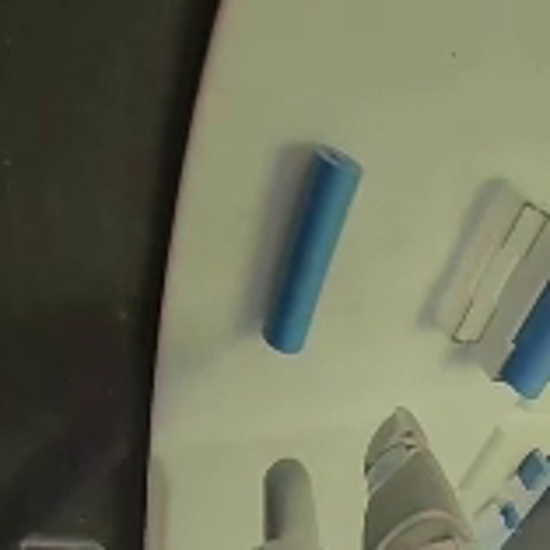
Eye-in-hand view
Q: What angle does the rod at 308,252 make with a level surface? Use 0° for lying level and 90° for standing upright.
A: 1 degree.
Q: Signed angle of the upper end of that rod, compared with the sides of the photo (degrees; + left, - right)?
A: -18
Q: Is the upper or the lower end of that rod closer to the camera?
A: The upper end.
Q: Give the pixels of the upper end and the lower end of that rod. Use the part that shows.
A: 341,152 and 277,351
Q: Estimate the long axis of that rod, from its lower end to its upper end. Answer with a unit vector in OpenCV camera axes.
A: x=0.29, y=-0.86, z=-0.42
